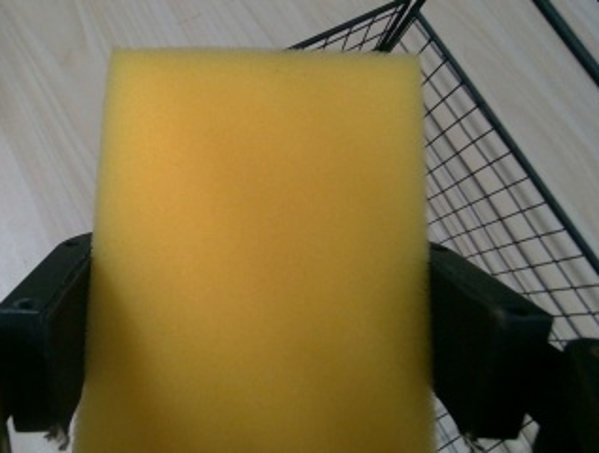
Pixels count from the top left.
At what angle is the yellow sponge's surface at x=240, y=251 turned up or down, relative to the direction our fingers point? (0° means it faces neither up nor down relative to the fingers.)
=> 23° up
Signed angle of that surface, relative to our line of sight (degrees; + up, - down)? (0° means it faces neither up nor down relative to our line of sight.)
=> 3
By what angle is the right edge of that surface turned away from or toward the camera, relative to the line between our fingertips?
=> 1° toward the camera
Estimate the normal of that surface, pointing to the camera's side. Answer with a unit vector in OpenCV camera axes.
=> (0.21, -0.11, -0.97)
